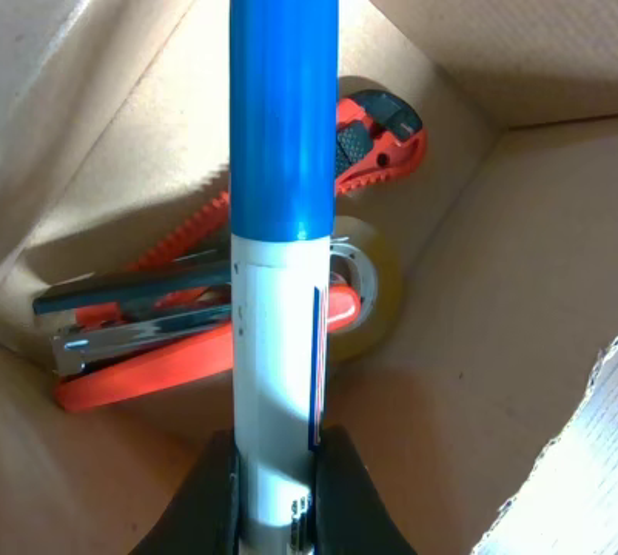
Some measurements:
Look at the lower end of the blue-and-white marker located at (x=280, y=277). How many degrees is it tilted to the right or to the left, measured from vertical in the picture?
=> 0°
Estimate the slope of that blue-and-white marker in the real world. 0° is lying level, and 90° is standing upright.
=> 2°
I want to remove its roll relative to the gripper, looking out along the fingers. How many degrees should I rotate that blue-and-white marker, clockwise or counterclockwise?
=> turn it CW by 1°
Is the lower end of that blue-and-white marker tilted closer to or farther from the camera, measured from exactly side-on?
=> farther
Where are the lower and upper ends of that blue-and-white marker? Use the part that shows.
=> (x=278, y=553) and (x=281, y=0)
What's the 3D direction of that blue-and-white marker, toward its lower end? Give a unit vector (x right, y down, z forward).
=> x=-0.02, y=0.97, z=0.23
